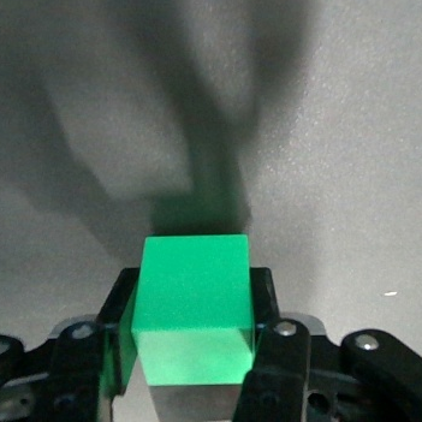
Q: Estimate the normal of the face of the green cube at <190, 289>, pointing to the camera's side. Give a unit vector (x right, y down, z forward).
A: [-0.01, -0.68, -0.73]
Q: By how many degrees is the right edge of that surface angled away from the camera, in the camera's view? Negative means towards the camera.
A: -3
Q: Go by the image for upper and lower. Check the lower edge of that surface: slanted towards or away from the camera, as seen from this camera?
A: towards
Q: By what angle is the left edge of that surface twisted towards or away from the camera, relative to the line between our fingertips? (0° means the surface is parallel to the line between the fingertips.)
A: towards by 1 deg
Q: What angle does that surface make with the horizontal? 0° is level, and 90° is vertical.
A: 90 deg
